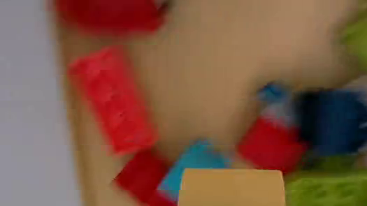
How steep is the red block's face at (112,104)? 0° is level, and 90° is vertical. 7°.
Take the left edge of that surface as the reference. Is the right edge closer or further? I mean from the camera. Closer.
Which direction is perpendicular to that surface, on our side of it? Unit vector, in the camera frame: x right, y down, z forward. [-0.21, 0.12, -0.97]
